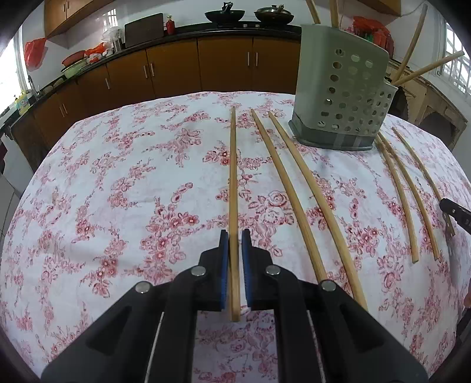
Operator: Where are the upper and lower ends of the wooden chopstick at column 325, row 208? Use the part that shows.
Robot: column 268, row 111 and column 363, row 311
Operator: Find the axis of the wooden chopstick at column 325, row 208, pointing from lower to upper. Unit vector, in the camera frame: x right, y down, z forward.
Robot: [-0.17, -0.77, 0.61]
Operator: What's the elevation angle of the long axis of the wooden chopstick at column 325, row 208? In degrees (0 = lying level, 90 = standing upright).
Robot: 0°
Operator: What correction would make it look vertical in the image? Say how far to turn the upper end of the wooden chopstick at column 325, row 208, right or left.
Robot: Turn it right by 25°
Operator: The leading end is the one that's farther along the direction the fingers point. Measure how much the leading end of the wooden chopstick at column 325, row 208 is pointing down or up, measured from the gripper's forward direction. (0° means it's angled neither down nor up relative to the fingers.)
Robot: Up by 37°
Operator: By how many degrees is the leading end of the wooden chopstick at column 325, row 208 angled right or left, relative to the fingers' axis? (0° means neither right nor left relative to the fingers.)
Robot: Left by 12°
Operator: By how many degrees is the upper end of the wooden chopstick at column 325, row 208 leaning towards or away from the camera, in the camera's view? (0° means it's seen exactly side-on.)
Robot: Away by 34°
